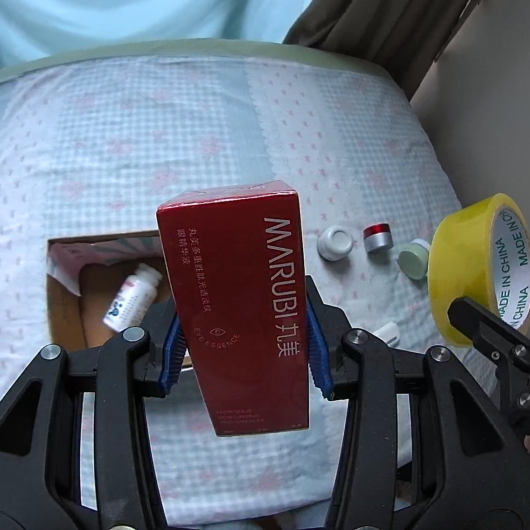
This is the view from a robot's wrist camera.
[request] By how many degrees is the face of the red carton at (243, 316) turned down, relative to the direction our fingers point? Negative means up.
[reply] -7
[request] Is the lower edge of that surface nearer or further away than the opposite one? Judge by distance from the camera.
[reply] further away
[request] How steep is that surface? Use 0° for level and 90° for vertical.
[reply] 33 degrees
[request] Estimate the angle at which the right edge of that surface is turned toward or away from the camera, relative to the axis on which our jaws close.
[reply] 0 degrees
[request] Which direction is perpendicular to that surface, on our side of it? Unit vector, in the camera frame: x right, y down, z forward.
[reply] (0.08, 0.33, -0.94)
